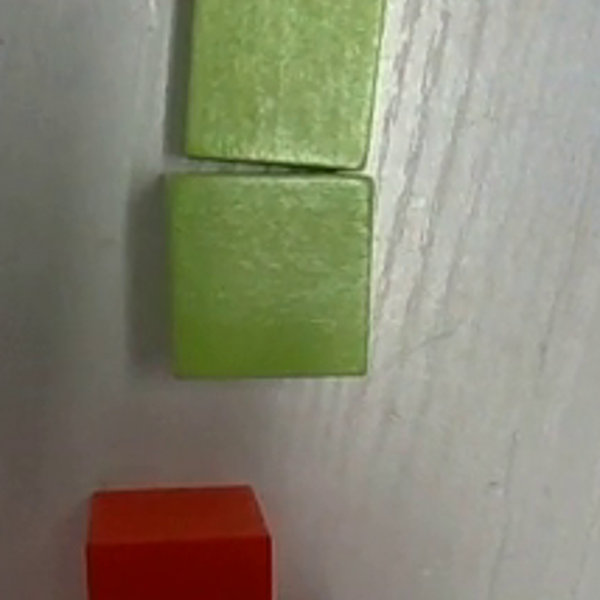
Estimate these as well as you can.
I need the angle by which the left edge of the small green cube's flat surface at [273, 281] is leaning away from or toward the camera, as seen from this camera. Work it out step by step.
Normal (right, down, forward): (0.14, 0.08, -0.99)
Result: Toward by 7 deg.
